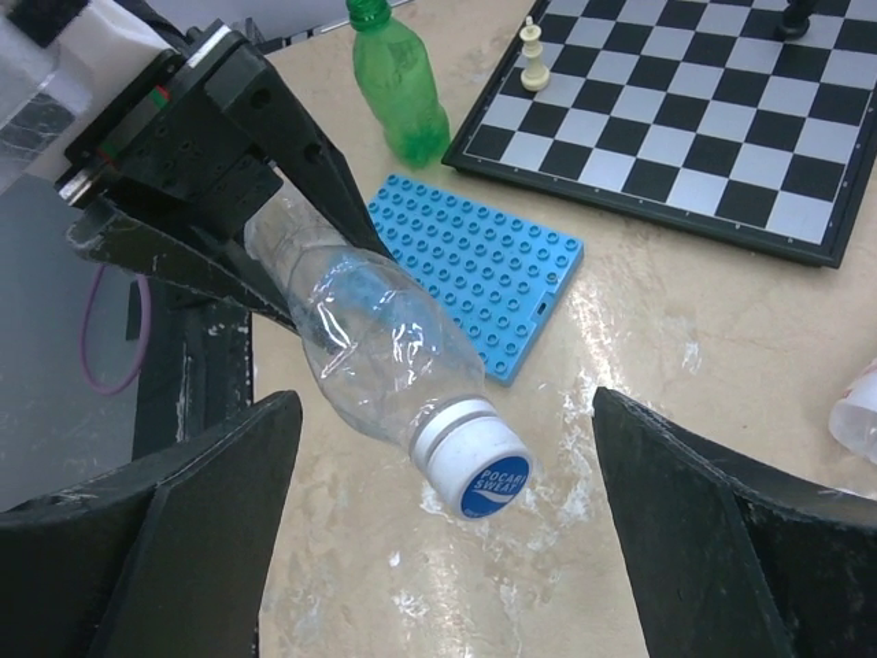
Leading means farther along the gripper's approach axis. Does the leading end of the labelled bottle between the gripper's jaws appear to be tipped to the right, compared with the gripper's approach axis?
no
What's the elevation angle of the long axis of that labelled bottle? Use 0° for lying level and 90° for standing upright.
8 deg
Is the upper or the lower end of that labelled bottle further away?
the upper end
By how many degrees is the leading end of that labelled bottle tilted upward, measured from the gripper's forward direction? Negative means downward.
-3
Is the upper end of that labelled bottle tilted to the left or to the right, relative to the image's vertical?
to the left
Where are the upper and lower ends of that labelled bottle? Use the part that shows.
(262, 201) and (508, 502)
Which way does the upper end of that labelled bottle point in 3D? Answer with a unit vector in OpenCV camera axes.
x=-0.56, y=-0.59, z=0.58
